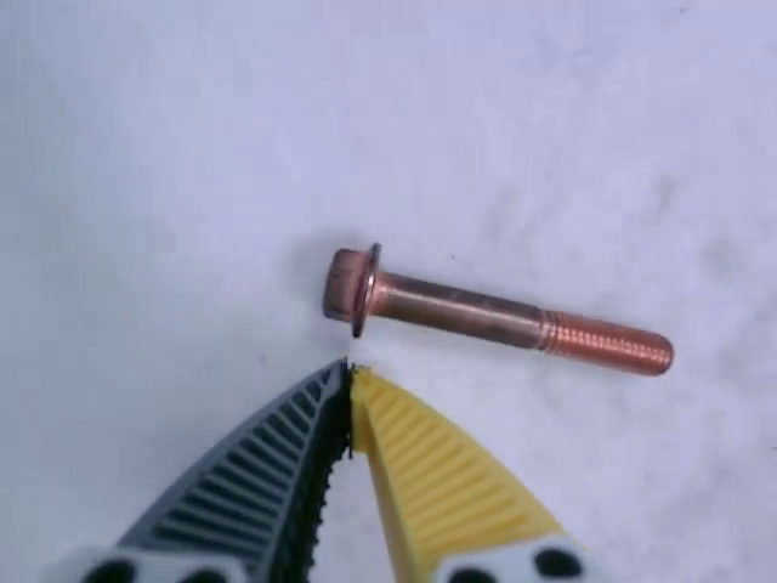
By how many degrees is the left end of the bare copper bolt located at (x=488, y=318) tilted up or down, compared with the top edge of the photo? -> Up by 12 degrees.
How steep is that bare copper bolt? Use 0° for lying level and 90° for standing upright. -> 3 degrees.
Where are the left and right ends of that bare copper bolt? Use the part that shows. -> (x=325, y=282) and (x=674, y=358)
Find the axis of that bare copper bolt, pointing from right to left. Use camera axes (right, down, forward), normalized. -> [-0.98, -0.21, 0.00]
